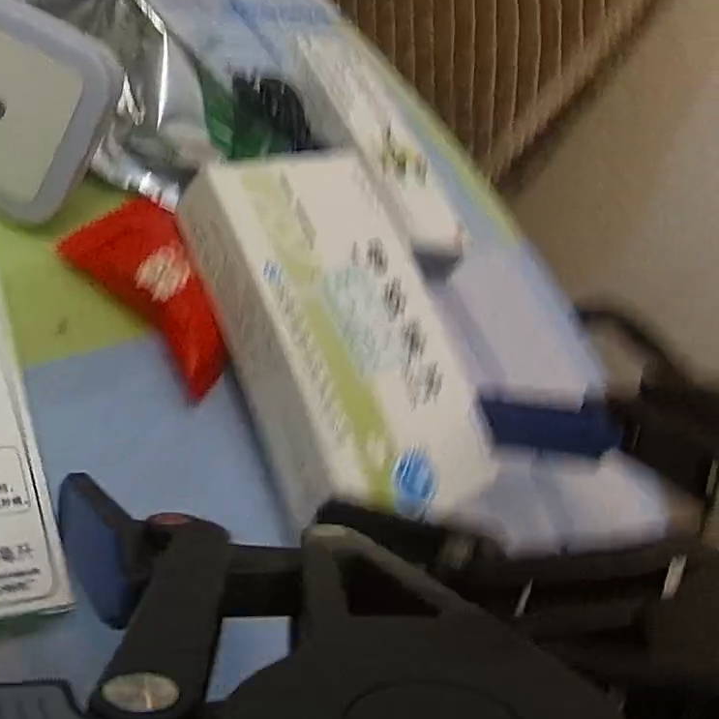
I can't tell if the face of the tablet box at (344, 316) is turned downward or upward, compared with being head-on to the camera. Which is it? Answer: up
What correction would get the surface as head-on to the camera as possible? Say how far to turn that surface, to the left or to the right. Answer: turn it 37 degrees left
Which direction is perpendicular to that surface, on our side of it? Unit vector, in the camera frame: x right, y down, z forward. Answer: (0.59, -0.32, -0.74)
